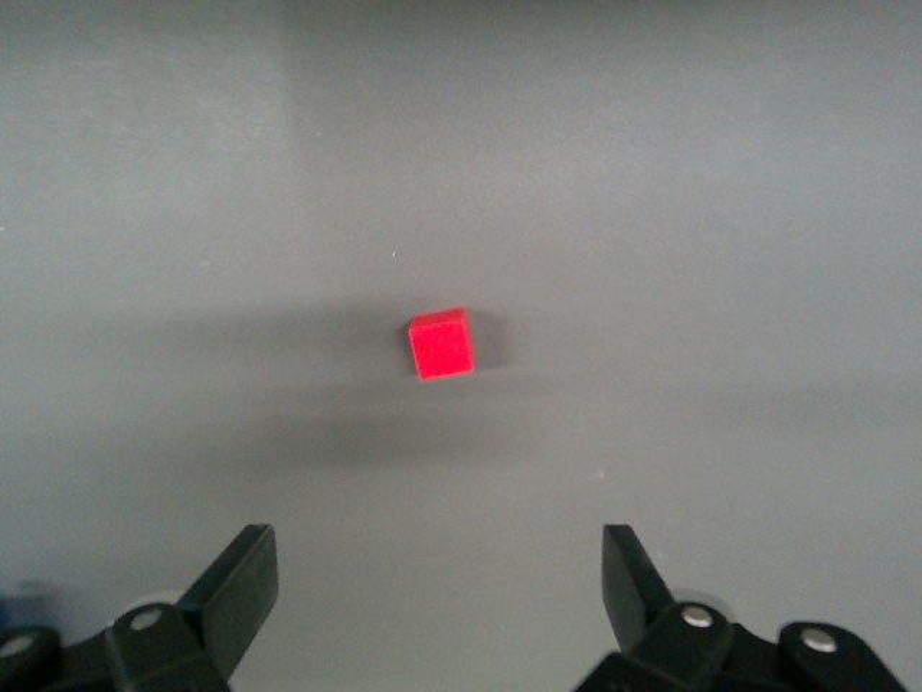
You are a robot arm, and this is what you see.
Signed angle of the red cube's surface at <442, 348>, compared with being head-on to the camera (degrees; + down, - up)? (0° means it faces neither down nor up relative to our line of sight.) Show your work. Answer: Normal (right, down, forward): [0.00, 0.26, -0.97]
Result: 15
